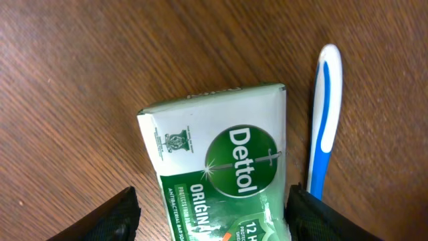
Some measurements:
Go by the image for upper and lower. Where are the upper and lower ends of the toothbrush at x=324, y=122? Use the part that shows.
x=333, y=44 and x=314, y=198

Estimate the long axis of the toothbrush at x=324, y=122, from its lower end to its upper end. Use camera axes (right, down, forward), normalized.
x=0.00, y=-0.97, z=-0.23

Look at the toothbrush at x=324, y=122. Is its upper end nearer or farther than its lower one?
nearer

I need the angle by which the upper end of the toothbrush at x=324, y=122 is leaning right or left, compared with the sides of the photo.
right by 7 degrees

